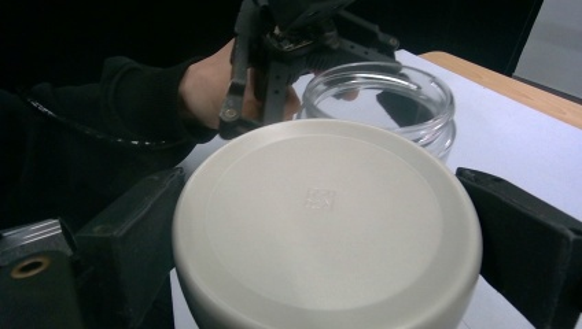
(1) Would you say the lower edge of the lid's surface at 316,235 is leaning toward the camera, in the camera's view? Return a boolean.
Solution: true
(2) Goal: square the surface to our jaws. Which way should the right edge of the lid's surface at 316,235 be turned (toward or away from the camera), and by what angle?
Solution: turn it away from the camera by 2°
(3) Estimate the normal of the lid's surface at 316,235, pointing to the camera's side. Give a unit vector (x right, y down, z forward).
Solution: [-0.03, -0.71, -0.70]
